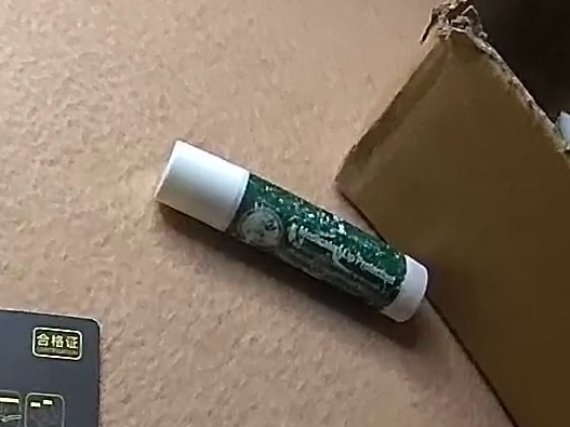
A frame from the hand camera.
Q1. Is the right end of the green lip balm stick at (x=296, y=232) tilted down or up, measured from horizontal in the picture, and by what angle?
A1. 27° down.

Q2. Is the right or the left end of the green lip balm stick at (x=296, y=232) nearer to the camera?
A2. The left end.

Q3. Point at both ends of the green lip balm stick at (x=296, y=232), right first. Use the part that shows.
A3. (x=425, y=302) and (x=163, y=169)

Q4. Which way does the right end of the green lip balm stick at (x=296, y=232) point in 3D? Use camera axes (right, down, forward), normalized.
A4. [0.88, 0.41, 0.22]

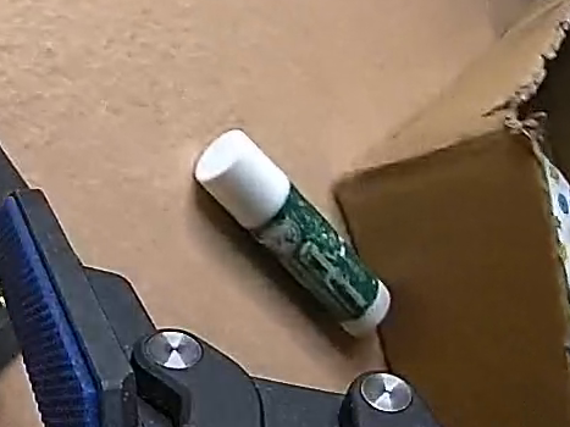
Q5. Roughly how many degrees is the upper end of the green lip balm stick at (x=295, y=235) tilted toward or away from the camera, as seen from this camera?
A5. 34° toward the camera.

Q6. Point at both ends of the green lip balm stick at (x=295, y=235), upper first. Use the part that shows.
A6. (x=207, y=147) and (x=380, y=323)

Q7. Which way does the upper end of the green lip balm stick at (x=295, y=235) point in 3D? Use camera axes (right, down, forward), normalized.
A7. [-0.61, -0.59, -0.52]

